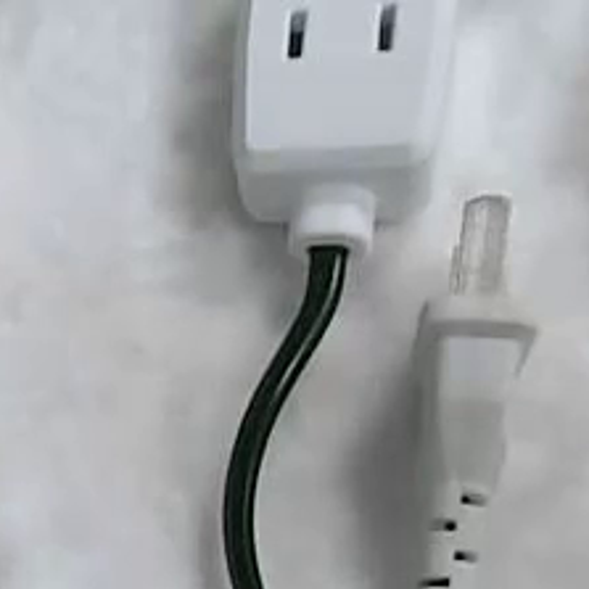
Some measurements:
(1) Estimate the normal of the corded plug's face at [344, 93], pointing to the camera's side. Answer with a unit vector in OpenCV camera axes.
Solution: (-0.06, -0.35, -0.93)
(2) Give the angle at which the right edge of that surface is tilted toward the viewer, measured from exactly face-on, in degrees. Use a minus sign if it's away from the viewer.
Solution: 3
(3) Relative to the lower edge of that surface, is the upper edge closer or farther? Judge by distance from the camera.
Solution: farther
